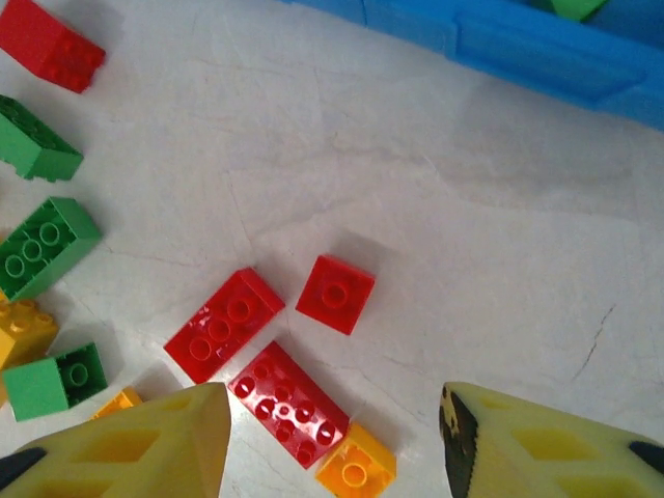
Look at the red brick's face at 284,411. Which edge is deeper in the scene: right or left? left
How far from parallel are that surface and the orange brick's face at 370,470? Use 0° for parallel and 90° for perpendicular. 2 degrees
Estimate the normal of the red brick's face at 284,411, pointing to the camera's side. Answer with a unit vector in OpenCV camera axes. (-0.19, 0.06, -0.98)
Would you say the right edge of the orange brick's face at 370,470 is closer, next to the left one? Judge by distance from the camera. yep
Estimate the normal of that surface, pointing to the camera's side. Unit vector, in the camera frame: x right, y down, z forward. (-0.20, 0.02, -0.98)
